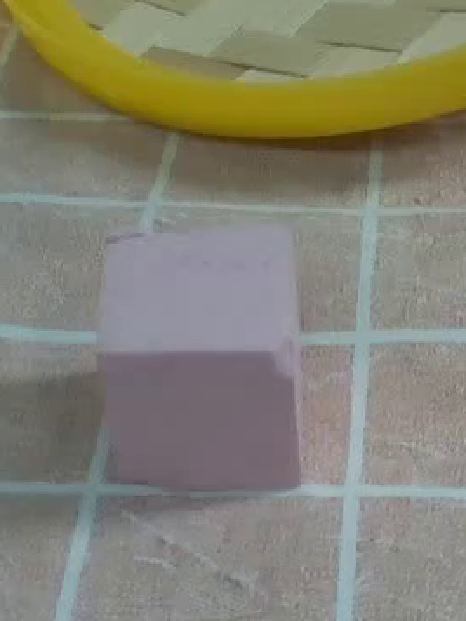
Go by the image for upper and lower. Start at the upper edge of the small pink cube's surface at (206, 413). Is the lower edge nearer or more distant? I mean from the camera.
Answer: more distant
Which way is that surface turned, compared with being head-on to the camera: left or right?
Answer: left
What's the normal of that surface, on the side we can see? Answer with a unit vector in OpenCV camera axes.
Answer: (-0.09, 0.67, -0.73)
